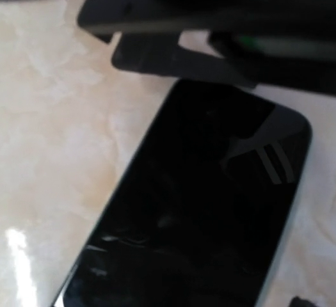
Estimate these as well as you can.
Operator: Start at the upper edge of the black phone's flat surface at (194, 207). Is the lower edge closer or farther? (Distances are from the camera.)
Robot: closer
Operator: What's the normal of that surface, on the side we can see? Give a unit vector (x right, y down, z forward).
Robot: x=0.07, y=-0.37, z=-0.93
